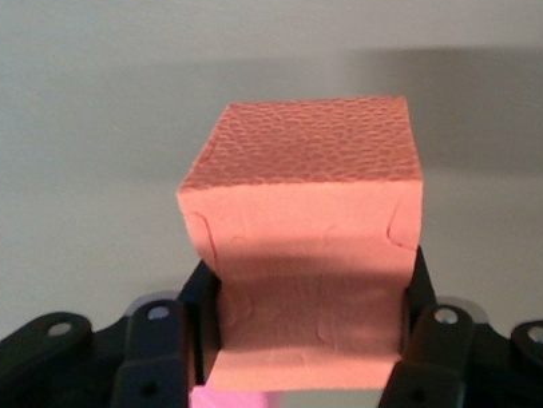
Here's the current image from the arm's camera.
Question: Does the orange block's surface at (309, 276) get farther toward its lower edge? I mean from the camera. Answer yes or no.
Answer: Yes

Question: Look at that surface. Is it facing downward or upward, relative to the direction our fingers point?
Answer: Down

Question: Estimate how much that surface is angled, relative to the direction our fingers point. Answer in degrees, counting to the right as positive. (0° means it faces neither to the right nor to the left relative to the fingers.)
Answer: -1

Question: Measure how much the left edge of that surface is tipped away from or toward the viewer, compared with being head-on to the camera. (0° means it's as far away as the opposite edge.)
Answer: 6 deg away

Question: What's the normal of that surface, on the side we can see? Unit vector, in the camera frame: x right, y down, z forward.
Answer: [-0.14, 0.52, -0.84]

